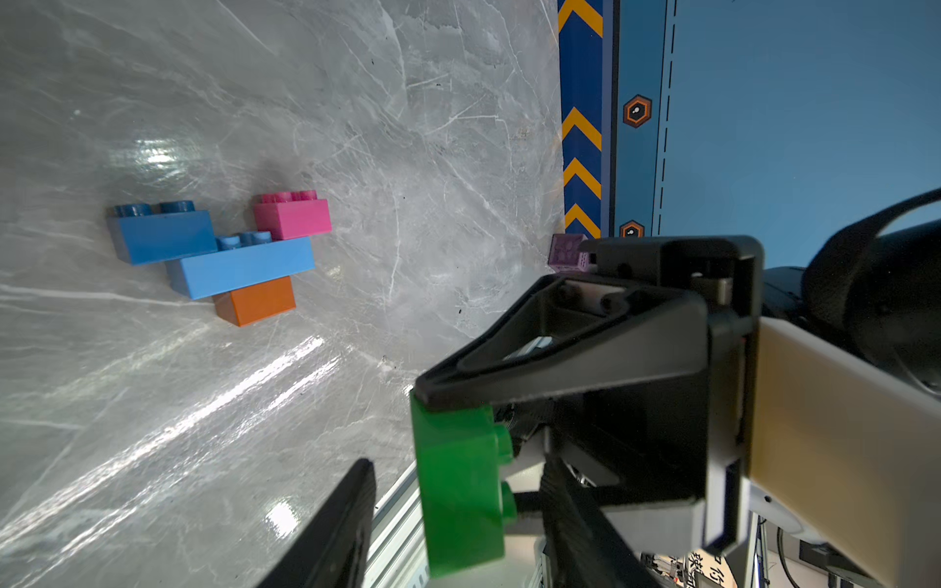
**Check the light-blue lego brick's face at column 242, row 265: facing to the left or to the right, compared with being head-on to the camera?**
right

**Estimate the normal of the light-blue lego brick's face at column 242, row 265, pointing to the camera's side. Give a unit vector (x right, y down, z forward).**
x=0.82, y=0.13, z=-0.56

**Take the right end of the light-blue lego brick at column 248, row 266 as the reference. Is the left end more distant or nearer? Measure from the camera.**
nearer

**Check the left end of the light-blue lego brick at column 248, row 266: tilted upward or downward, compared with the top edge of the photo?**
down

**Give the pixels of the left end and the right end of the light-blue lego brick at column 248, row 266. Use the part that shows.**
column 170, row 285 and column 313, row 250

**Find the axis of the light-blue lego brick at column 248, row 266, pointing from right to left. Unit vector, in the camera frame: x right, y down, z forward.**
x=-0.57, y=0.30, z=-0.76

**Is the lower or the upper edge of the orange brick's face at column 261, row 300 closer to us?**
upper

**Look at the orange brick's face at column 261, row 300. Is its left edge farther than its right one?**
nope

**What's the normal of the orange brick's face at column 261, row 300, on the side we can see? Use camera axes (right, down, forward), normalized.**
x=0.82, y=0.13, z=-0.57

